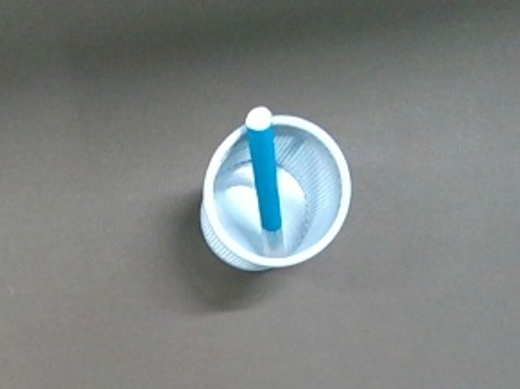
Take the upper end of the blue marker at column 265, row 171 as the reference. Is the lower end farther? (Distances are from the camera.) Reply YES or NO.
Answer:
YES
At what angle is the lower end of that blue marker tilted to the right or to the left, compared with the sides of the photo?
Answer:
7° right
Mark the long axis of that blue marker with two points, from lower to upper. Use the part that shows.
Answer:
column 272, row 232 and column 257, row 108
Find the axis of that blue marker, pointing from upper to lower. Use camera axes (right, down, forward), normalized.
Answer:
[0.11, 0.66, 0.74]
